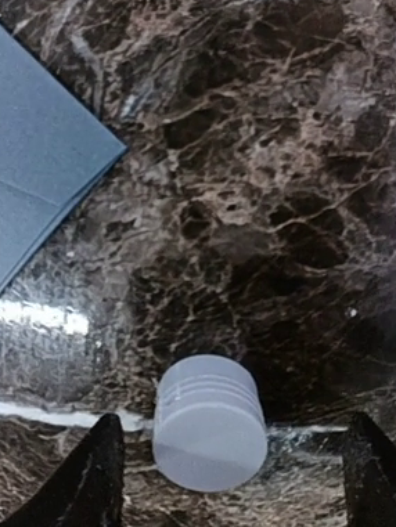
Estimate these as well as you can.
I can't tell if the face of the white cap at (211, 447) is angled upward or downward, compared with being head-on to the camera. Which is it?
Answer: Down
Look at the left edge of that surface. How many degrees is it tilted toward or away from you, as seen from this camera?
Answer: 2 deg toward
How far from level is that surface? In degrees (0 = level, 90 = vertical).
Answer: 2 deg
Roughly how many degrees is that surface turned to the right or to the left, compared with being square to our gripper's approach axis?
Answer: 5 deg right
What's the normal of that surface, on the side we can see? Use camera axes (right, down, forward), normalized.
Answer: x=0.00, y=0.23, z=-0.97
